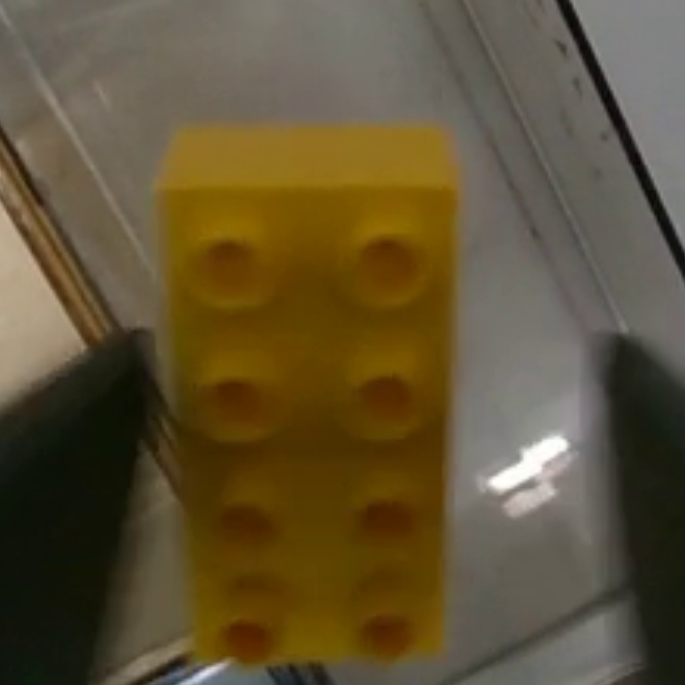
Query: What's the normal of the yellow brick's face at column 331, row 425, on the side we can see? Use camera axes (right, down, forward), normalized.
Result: x=0.00, y=0.43, z=-0.90
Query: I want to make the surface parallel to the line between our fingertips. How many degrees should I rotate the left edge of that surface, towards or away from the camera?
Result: turn it 4° away from the camera
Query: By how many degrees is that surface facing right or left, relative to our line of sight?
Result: 0°
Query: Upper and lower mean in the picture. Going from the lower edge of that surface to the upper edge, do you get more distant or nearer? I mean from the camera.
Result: nearer
